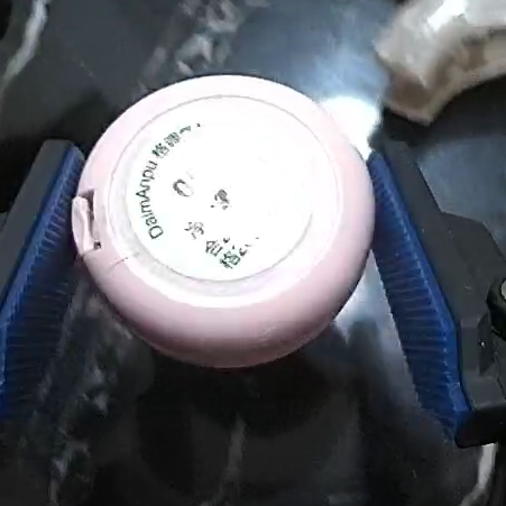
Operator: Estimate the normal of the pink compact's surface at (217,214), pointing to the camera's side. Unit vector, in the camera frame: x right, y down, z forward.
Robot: [-0.03, -0.27, -0.96]
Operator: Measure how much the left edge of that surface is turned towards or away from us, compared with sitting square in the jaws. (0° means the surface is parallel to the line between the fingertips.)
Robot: 4 deg away
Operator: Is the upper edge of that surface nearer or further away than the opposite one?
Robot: further away
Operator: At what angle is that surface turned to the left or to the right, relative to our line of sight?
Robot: 5 deg left
